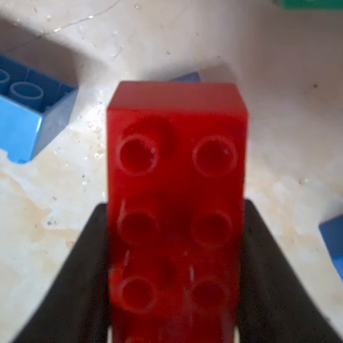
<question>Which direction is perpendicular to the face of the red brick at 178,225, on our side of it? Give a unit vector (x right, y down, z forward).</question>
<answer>[-0.02, 0.43, -0.90]</answer>
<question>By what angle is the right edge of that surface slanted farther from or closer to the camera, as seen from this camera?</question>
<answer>0°</answer>
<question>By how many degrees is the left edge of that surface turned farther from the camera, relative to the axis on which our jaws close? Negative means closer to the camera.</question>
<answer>1</answer>
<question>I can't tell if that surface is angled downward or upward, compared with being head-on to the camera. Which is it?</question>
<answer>Down</answer>
